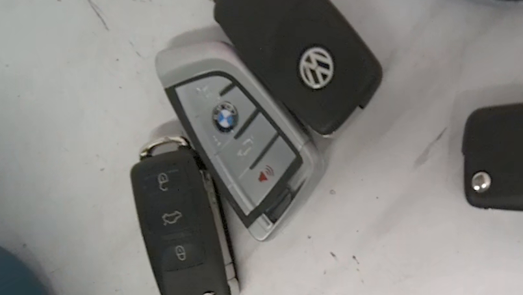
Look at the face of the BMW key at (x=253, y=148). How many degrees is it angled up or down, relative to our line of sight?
4° up
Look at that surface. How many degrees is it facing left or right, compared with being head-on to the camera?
25° left
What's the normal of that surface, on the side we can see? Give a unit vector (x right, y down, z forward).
[-0.40, -0.06, -0.91]
